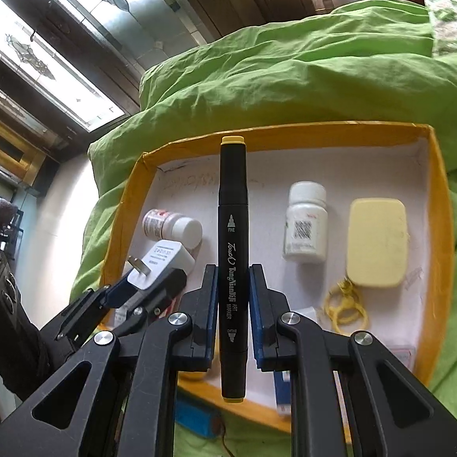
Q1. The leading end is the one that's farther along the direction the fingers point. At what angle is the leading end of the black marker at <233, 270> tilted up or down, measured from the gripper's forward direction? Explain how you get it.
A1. Ends: upper <232, 136>; lower <233, 402>
Axis, lower to upper (right, down, forward): (0.00, -1.00, 0.06)
Fingers: (0.00, -0.32, 0.95)
Result: 68 degrees up

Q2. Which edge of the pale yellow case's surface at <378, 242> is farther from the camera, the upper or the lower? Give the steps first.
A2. Normal (right, down, forward): (-0.49, -0.22, -0.84)
Result: the upper edge

